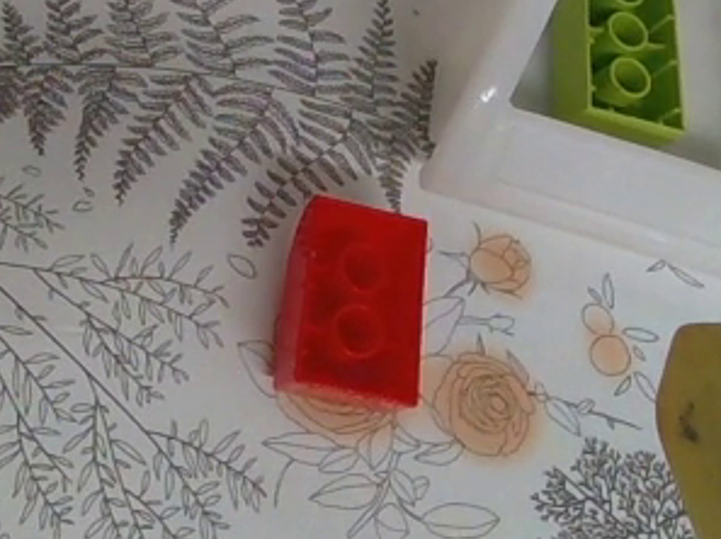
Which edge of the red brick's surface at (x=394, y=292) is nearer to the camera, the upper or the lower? The lower edge.
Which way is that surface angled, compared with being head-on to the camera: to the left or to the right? To the right.
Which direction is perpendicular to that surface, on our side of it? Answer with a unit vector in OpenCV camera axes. [0.23, -0.19, -0.95]
